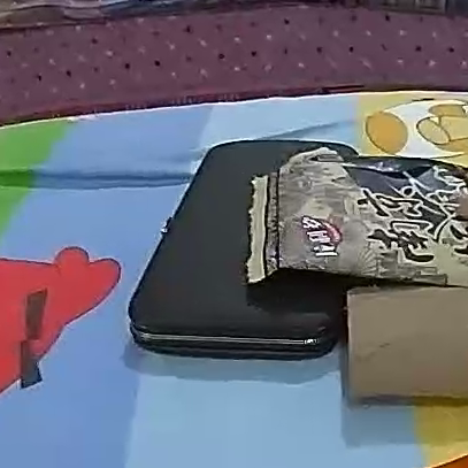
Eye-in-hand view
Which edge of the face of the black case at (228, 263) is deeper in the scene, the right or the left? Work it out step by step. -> Normal (right, down, forward): (-0.09, -0.84, -0.53)
Result: Left.
